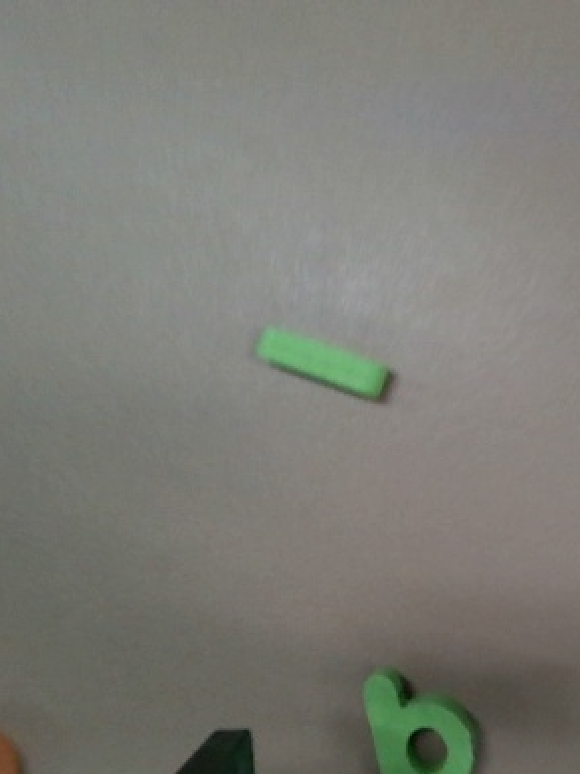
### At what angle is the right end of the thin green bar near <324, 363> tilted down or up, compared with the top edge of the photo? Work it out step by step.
Ends: right <386, 384>; left <259, 340>
Result: 19° down

